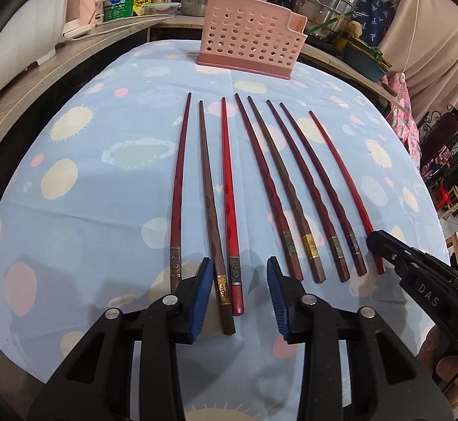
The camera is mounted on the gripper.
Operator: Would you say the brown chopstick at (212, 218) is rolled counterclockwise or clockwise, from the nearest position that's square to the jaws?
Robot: Counterclockwise.
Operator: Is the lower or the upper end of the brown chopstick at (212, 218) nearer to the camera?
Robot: The lower end.
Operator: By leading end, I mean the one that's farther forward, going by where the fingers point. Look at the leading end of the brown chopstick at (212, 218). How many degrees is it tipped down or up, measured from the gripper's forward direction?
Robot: Up by 47°.
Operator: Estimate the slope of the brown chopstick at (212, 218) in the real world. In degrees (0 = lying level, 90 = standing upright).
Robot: 0°.
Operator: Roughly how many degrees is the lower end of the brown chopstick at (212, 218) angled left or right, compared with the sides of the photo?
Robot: Right by 7°.
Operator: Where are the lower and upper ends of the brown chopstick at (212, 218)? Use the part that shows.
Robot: (230, 335) and (200, 100)
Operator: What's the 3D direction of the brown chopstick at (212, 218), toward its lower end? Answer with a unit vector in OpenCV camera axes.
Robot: x=0.15, y=0.88, z=-0.45
